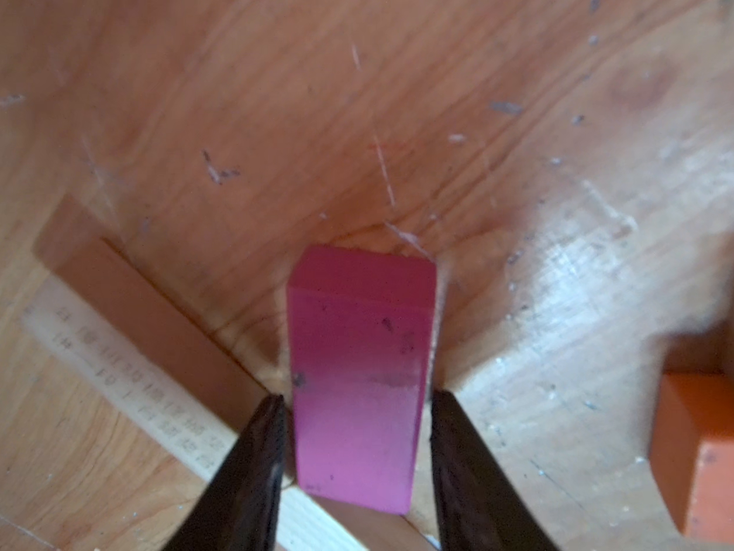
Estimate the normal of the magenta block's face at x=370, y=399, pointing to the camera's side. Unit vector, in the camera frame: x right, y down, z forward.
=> x=-0.18, y=0.55, z=-0.82
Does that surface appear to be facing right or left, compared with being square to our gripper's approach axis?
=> left
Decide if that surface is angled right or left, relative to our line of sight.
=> left
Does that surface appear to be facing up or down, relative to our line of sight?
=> down
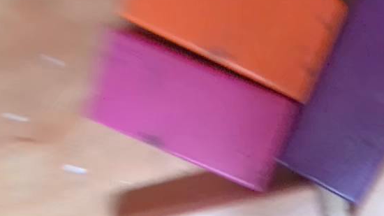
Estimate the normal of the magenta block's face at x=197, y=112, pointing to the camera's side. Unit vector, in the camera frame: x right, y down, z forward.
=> x=-0.20, y=0.18, z=-0.96
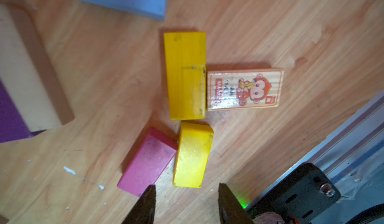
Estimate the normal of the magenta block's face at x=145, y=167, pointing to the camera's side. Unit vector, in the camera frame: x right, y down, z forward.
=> x=0.14, y=0.32, z=-0.94
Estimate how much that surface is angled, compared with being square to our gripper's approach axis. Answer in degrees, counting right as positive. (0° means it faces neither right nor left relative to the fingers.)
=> 7
